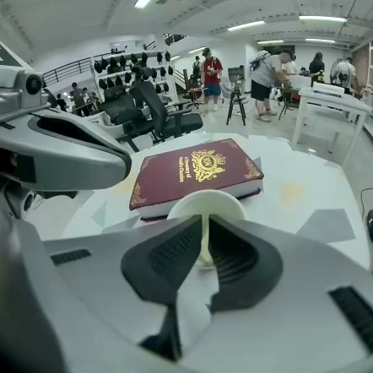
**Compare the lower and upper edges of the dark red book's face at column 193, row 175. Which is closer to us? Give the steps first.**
Normal (right, down, forward): [-0.24, -0.66, -0.72]
Result: The lower edge

